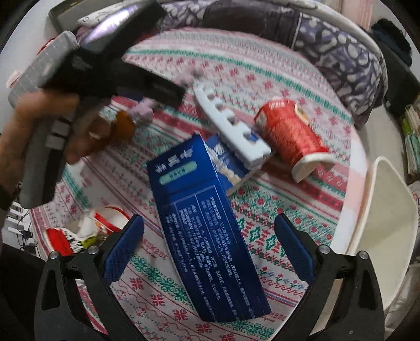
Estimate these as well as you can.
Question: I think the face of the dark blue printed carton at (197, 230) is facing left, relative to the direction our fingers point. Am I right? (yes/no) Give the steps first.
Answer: Normal (right, down, forward): x=-0.24, y=-0.19, z=-0.95
Fingers: x=0.00, y=-0.25, z=0.97
Result: yes

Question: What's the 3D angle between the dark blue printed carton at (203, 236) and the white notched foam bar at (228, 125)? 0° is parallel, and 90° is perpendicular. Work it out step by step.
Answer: Ends: lower (241, 326); upper (172, 141)
Axis, upper to lower (right, down, forward): x=0.34, y=0.90, z=-0.27
Other ends: upper (195, 87); lower (260, 166)
Other axis, lower to upper: x=-0.40, y=-0.74, z=0.54
Result: 18 deg

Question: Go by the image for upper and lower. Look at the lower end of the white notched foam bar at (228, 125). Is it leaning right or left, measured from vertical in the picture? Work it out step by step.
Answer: Ends: lower (260, 166); upper (195, 87)
Result: right

